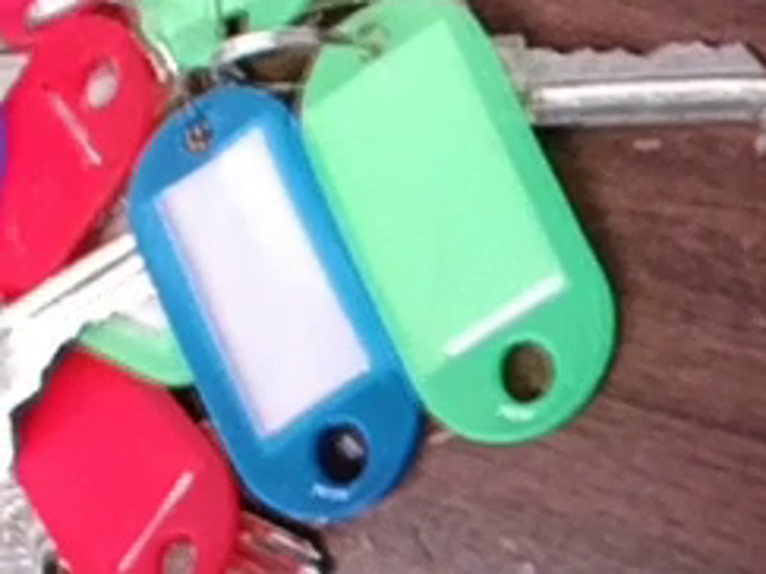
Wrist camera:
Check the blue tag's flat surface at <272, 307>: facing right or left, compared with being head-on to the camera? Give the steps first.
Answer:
Normal (right, down, forward): (-0.30, -0.14, -0.94)
Result: left
